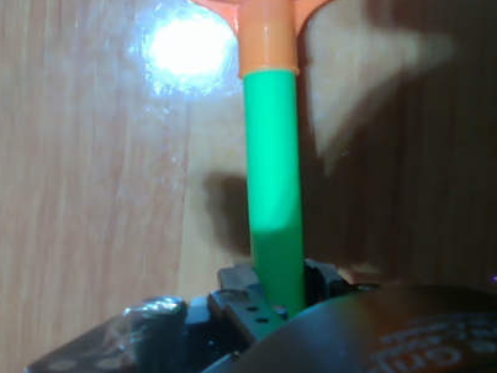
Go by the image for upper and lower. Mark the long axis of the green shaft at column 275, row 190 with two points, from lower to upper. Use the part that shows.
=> column 284, row 315 and column 267, row 70
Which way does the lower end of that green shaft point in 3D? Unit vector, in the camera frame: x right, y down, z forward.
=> [0.06, 0.99, -0.09]
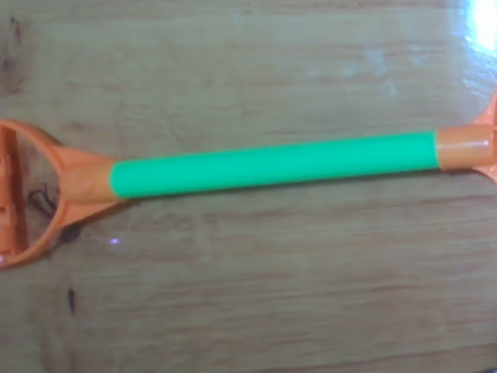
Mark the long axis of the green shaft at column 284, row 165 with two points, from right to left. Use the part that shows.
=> column 436, row 149 and column 111, row 183
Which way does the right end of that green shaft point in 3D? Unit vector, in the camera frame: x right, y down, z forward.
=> [0.89, -0.09, -0.44]
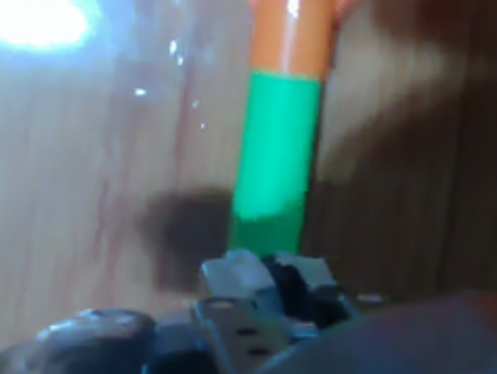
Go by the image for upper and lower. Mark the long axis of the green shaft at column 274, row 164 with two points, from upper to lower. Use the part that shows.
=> column 285, row 74 and column 264, row 256
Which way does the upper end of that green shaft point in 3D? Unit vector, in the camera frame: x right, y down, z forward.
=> [0.12, -0.97, -0.23]
